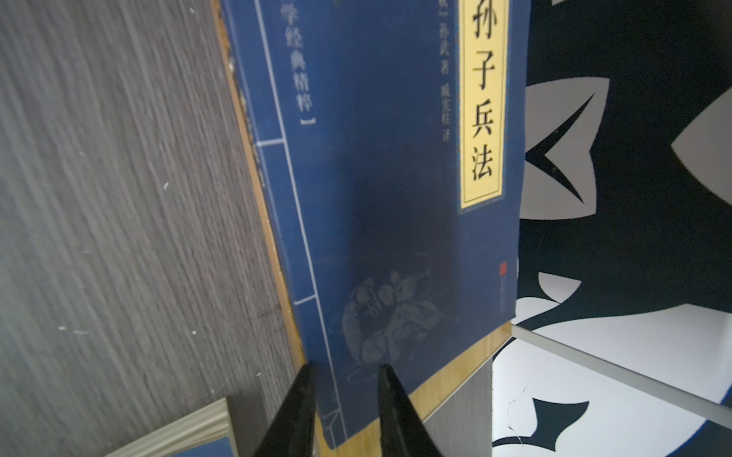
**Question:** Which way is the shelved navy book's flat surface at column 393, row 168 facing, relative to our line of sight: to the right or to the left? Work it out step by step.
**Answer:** Normal (right, down, forward): (0.55, 0.15, -0.82)
Result: right

